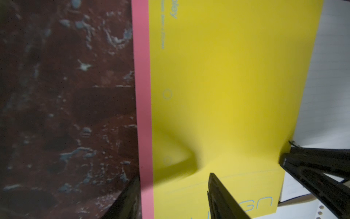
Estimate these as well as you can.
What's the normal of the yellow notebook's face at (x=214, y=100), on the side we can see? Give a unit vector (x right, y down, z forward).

x=0.22, y=0.22, z=-0.95

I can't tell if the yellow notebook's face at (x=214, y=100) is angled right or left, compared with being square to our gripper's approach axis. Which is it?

right

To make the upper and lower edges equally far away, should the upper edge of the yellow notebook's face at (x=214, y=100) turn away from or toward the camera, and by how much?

turn it away from the camera by 11°

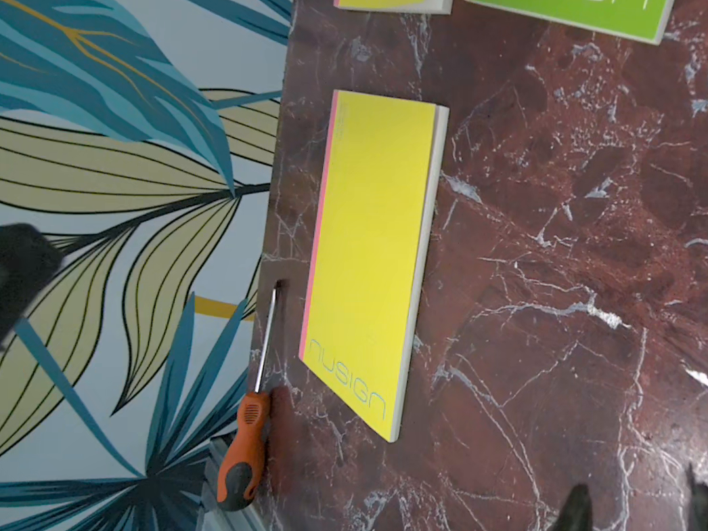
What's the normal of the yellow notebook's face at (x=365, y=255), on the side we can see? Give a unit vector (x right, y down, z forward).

x=-0.91, y=-0.01, z=-0.42

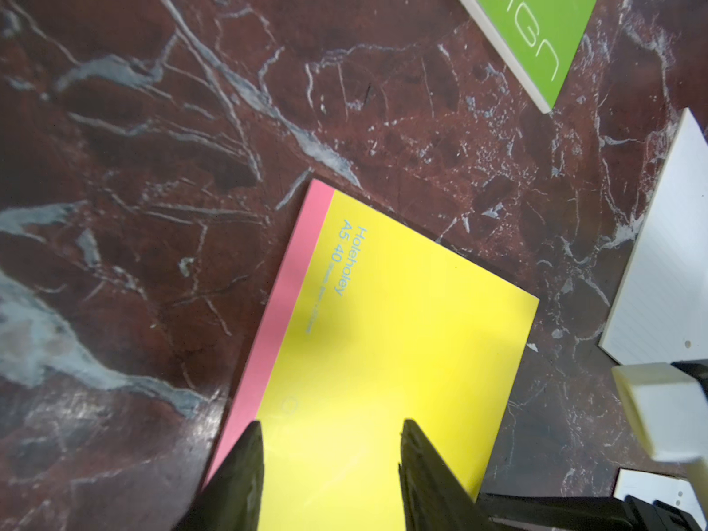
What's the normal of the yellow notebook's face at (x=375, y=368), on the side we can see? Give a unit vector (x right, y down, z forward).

x=0.49, y=0.10, z=-0.87

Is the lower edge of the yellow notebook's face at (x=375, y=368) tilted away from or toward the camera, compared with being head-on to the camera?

away

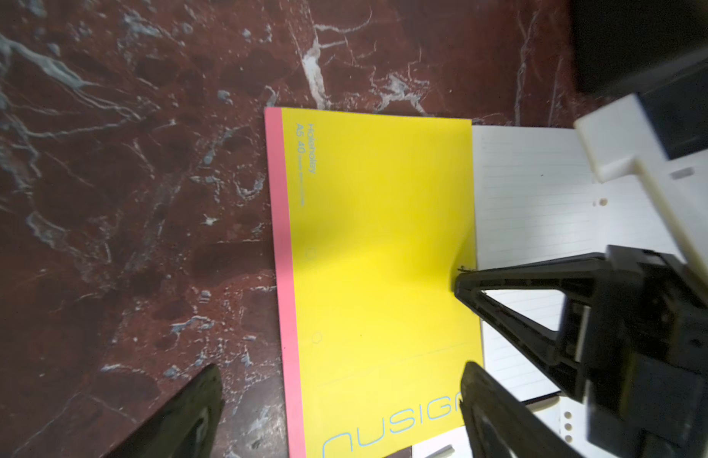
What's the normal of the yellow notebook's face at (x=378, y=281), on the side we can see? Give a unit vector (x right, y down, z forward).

x=0.36, y=-0.01, z=-0.93

